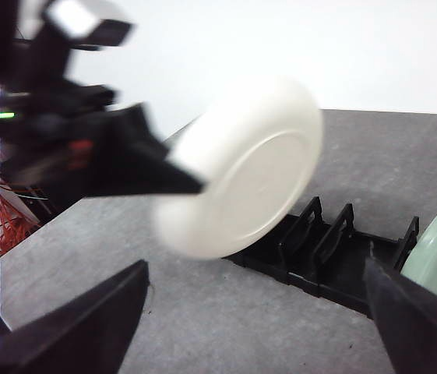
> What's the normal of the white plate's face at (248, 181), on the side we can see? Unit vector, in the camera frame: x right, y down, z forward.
(0.60, 0.51, -0.61)
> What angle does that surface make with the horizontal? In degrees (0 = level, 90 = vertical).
73 degrees
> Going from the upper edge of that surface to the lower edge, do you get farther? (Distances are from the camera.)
Yes
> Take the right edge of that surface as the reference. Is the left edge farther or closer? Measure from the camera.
Closer
